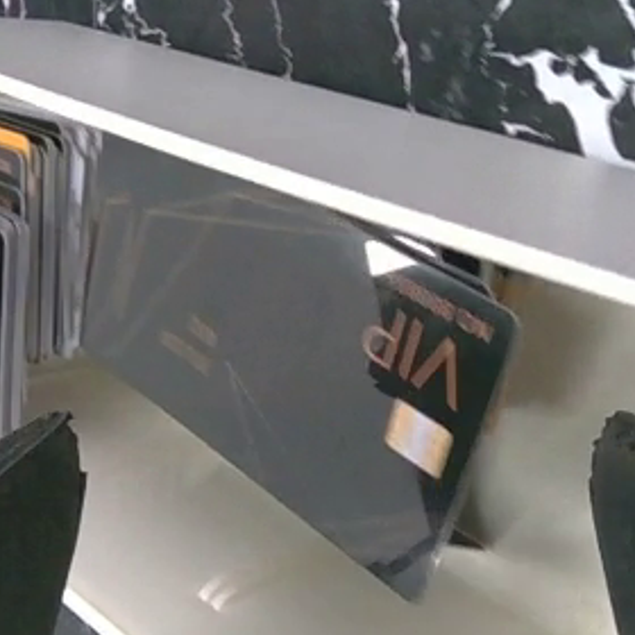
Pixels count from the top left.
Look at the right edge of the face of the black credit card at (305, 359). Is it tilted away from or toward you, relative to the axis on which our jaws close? Toward
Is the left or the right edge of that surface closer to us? Right
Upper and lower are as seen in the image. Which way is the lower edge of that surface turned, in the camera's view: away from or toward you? Away
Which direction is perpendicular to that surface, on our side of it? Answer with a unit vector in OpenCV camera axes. (-0.67, 0.16, -0.72)
